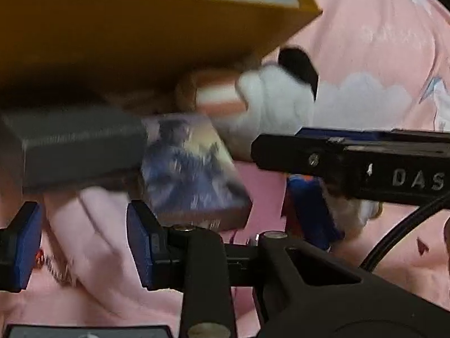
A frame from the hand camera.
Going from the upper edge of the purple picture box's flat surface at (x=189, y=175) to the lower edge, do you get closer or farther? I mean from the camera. Closer.
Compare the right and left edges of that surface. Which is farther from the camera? Right.
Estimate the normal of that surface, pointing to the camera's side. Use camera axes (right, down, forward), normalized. (0.21, -0.74, -0.64)
